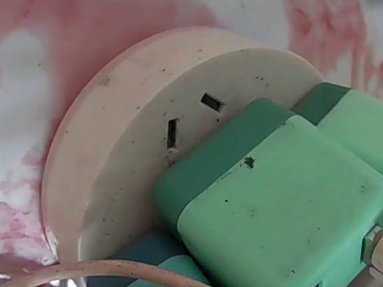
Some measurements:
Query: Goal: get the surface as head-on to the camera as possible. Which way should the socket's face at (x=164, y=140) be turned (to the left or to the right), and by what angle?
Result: Turn it 28 deg left
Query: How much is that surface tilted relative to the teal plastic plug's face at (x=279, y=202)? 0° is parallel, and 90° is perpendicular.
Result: 71 deg
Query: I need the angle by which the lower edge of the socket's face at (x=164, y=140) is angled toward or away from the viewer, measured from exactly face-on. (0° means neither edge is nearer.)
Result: 21 deg away
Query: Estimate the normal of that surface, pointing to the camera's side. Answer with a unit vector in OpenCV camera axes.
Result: (0.49, 0.32, -0.81)
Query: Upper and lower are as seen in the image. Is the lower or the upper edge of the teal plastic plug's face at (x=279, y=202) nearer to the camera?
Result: Lower
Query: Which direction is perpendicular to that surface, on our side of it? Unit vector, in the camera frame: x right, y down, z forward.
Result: (-0.19, -0.62, -0.76)
